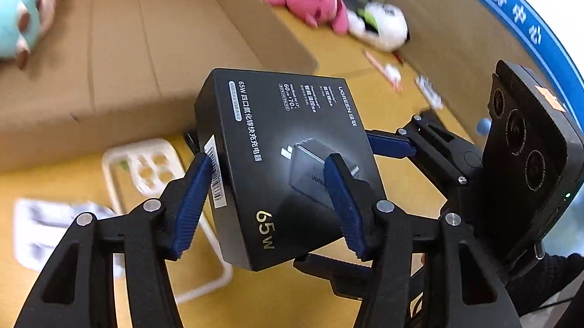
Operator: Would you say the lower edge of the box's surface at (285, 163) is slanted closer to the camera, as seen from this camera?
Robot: Yes
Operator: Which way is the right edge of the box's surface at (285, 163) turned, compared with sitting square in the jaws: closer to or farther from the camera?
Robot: Farther
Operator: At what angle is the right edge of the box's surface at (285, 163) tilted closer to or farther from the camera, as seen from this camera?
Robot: Farther by 30°
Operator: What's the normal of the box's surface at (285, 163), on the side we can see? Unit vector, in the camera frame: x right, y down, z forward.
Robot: [0.50, -0.25, -0.83]
